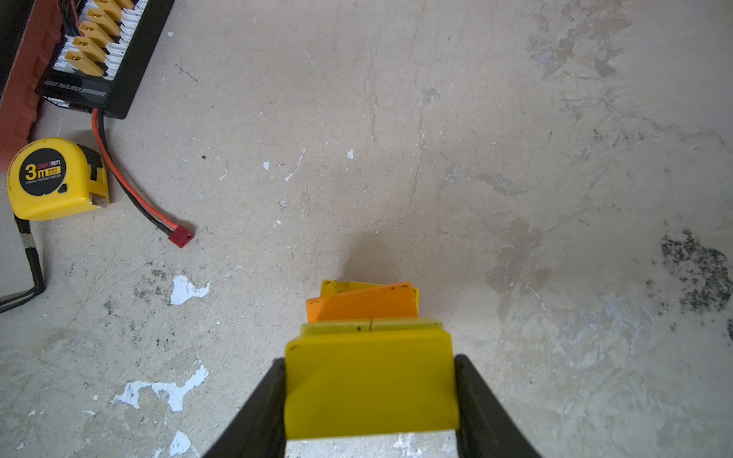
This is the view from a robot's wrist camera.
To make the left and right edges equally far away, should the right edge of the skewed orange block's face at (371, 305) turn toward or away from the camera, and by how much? turn it away from the camera by 3 deg
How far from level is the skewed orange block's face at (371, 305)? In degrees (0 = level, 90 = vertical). 5 deg
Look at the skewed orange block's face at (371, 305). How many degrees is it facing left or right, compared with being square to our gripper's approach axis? left by 6 deg
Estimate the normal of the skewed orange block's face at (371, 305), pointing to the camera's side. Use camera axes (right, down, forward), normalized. [-0.07, -0.27, -0.96]
